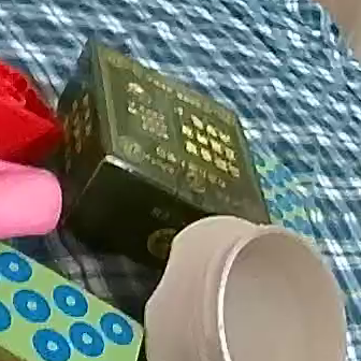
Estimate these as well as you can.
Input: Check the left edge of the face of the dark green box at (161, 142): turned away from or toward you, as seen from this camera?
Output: toward
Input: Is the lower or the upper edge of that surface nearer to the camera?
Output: lower
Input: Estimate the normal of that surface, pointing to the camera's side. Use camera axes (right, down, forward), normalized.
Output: [0.55, -0.67, -0.50]
